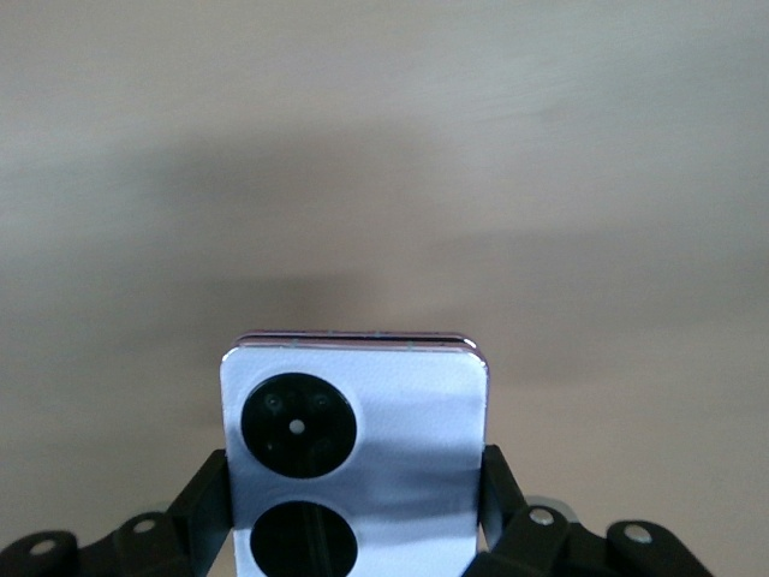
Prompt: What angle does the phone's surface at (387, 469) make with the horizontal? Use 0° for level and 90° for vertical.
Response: 7 deg

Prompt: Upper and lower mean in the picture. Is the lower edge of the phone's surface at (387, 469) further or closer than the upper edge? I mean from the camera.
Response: further

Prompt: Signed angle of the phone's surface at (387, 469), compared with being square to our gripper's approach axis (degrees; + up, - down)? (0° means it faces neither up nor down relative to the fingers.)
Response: -5

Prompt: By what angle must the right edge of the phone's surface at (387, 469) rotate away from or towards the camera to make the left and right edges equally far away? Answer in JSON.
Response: {"turn": "away", "degrees": 1}

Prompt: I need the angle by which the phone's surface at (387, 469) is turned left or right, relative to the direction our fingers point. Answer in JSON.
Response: {"direction": "left", "degrees": 1}

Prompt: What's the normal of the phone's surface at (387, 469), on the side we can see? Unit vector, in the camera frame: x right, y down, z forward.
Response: x=-0.02, y=0.20, z=-0.98

